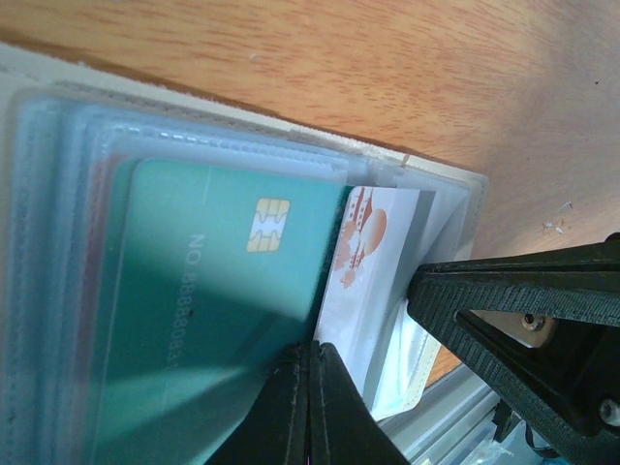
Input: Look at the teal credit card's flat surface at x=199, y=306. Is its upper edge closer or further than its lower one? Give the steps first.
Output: Normal (right, down, forward): [0.65, 0.35, -0.68]
Result: Closer.
